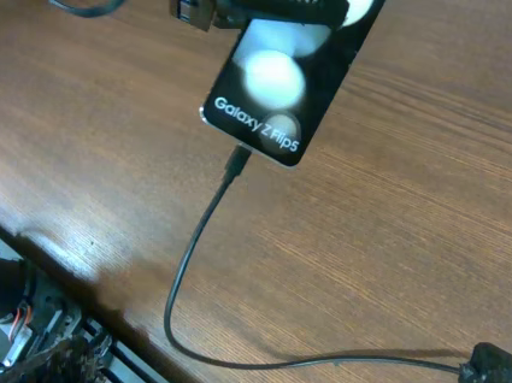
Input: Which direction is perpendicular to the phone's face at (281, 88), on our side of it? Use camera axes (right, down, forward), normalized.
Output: (-0.06, -0.07, -1.00)
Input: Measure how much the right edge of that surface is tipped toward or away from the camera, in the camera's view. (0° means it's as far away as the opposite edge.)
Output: 0°
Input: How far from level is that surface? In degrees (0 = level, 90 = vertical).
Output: 26°
